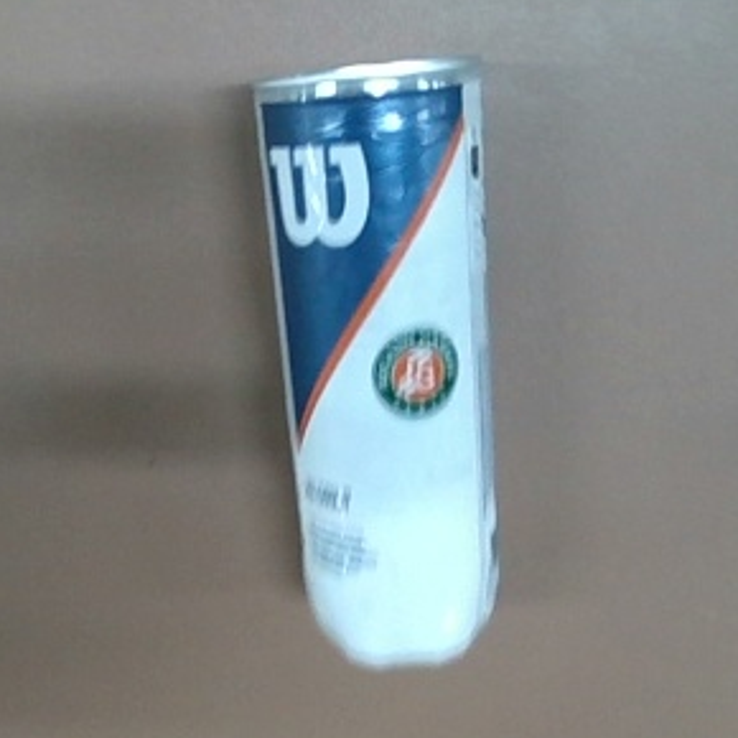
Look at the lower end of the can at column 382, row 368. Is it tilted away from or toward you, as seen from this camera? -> Away.
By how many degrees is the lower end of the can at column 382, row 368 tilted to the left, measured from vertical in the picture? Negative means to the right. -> -5
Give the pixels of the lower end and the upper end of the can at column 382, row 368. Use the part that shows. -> column 408, row 664 and column 354, row 65
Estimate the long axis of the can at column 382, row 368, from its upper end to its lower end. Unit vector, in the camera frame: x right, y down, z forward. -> [0.09, 0.94, 0.33]
